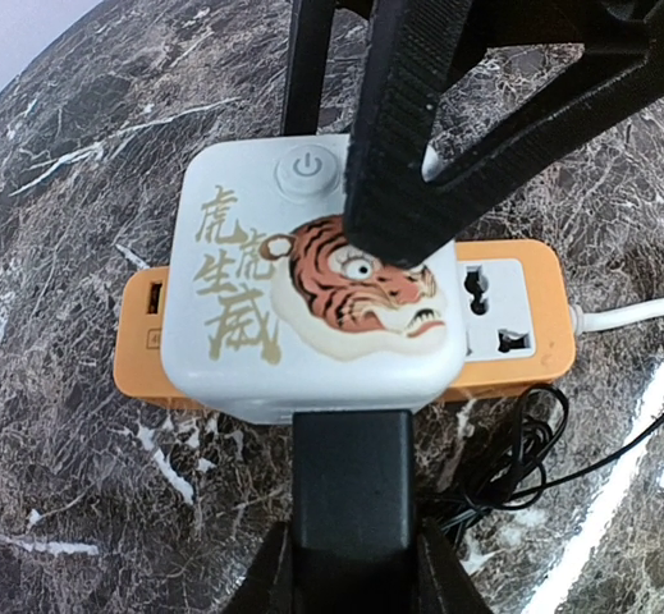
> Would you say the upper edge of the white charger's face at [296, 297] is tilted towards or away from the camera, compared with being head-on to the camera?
away
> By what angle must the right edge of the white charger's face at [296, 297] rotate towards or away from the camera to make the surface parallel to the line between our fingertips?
turn it 1° towards the camera
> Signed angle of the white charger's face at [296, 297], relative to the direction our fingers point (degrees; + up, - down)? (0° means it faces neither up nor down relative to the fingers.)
43
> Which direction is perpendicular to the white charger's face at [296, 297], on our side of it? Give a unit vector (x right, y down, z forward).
x=-0.05, y=-0.34, z=-0.94
